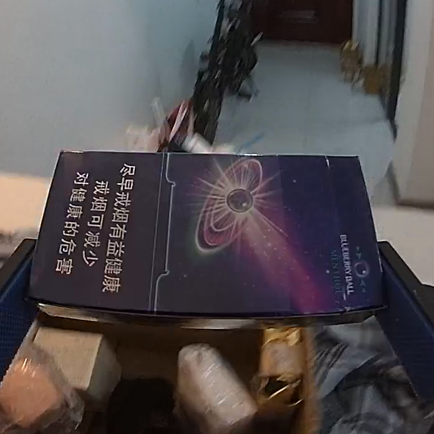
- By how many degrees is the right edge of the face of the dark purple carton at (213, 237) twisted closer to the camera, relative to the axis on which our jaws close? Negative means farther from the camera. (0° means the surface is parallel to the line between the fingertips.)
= 1
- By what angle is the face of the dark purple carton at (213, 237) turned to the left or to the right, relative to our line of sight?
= right by 1 deg
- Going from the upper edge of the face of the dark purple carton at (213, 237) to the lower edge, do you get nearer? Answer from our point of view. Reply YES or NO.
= YES
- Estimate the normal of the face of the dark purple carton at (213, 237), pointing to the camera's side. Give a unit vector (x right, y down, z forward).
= [0.02, -0.44, -0.90]
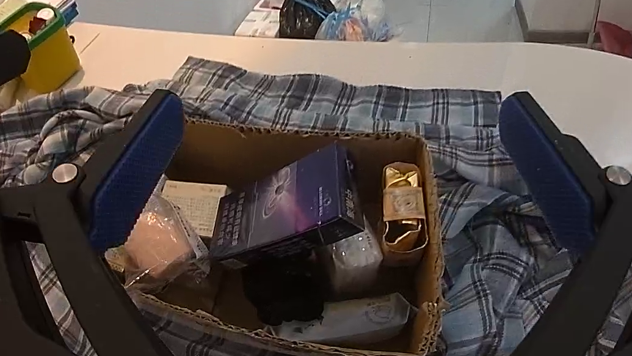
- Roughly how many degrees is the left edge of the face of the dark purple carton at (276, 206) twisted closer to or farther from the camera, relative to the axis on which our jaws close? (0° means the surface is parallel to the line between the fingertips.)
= farther by 35 deg
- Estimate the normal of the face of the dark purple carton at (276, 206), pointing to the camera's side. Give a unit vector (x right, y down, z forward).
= [-0.61, -0.44, -0.66]
